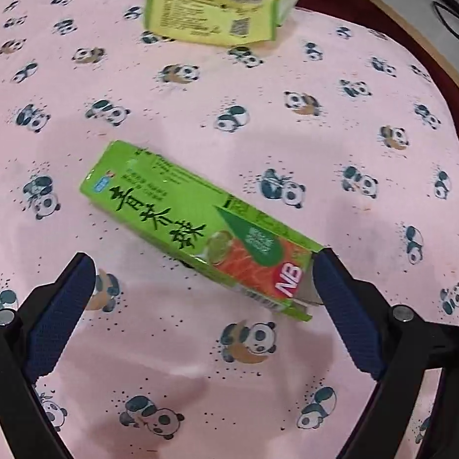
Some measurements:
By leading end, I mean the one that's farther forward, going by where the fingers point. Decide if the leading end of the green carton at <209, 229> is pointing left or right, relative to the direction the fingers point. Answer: left
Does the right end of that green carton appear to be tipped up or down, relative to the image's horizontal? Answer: down
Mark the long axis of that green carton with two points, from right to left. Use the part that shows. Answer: <325, 293> and <96, 158>
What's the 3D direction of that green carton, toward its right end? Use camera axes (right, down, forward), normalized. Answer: (0.86, 0.50, -0.04)
